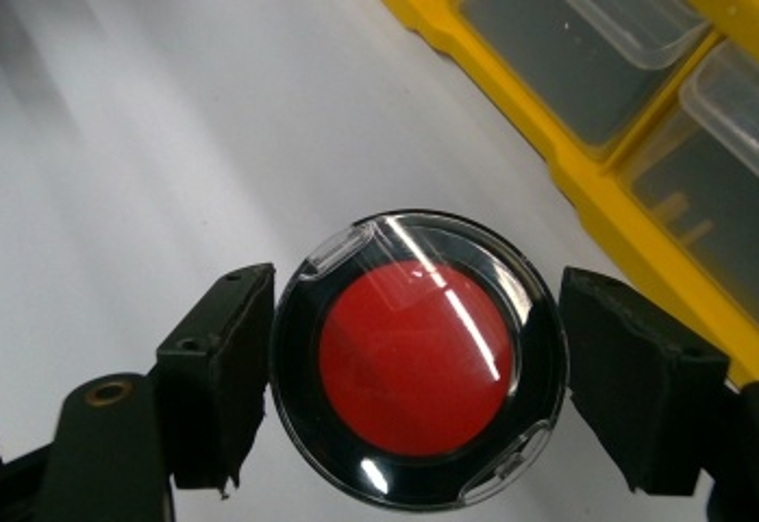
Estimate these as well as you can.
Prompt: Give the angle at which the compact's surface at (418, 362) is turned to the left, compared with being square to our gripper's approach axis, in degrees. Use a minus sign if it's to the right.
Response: 1

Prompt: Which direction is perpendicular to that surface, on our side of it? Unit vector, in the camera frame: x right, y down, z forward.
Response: [0.02, -0.20, -0.98]

